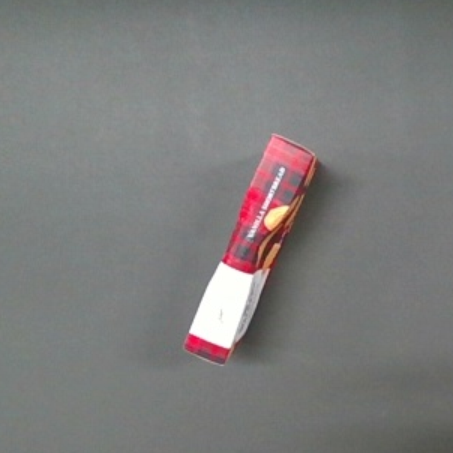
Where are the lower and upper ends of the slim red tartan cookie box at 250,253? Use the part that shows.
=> 204,358 and 299,145
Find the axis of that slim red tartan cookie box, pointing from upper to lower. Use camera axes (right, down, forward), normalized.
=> x=-0.40, y=0.91, z=0.09
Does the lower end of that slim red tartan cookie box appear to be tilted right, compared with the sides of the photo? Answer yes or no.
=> No.
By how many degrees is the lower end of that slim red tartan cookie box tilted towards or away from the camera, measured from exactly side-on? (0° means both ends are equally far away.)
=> Away from the camera by 7°.
